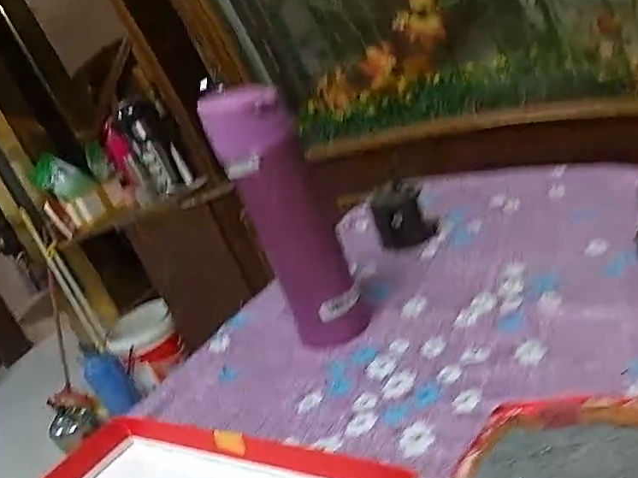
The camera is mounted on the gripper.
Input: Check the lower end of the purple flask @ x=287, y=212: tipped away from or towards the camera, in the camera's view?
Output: away
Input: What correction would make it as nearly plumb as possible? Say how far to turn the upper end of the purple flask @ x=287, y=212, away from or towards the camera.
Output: turn it 1 degree away from the camera
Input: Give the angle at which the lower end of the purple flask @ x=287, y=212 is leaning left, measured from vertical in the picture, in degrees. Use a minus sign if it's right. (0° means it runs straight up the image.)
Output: -23
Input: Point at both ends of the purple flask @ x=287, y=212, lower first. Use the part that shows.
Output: x=339, y=344 and x=227, y=85
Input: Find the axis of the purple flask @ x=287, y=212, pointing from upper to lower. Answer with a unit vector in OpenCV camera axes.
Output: (0.33, 0.89, 0.30)
